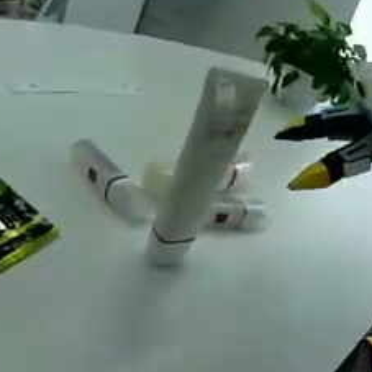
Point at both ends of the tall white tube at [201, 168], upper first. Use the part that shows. [243, 70] and [158, 266]
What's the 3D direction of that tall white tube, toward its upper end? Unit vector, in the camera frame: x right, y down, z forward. (0.34, -0.81, -0.48)
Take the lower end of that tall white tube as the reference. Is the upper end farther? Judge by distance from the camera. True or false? False
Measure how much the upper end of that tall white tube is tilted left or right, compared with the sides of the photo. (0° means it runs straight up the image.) Right by 23 degrees
